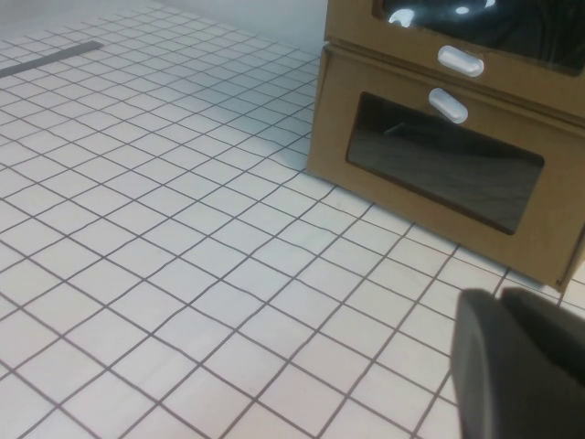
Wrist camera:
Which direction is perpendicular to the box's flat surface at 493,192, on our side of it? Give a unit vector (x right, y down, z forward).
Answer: [-0.66, 0.34, -0.67]
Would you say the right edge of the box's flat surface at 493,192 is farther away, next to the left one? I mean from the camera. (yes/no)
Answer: no
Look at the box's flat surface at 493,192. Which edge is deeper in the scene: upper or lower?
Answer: lower
